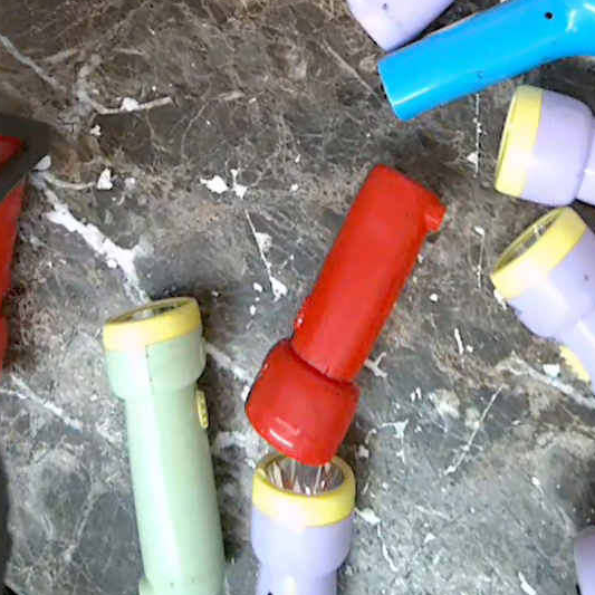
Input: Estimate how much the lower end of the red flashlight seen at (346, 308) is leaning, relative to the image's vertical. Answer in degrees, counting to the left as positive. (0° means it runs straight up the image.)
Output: 25
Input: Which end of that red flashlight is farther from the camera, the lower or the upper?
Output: the lower end
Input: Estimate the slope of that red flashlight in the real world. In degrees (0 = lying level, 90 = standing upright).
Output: 4°
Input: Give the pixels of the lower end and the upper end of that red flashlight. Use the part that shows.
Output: (280, 451) and (407, 178)
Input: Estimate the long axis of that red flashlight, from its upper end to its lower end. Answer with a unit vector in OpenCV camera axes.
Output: x=-0.46, y=0.87, z=0.18
